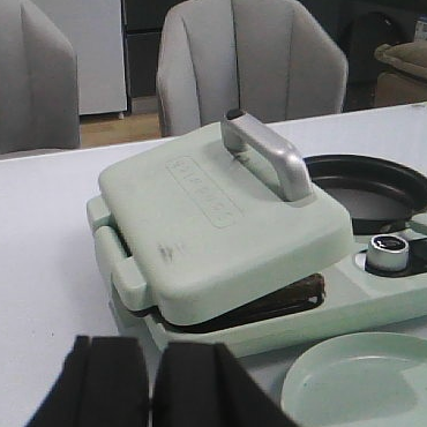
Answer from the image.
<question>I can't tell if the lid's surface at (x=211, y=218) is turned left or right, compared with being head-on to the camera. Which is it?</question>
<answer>left</answer>
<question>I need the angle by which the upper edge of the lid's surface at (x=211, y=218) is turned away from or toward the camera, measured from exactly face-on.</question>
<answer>55° away</answer>
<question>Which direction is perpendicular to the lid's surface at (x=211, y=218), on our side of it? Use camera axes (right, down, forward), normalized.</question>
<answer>[-0.22, -0.80, -0.56]</answer>
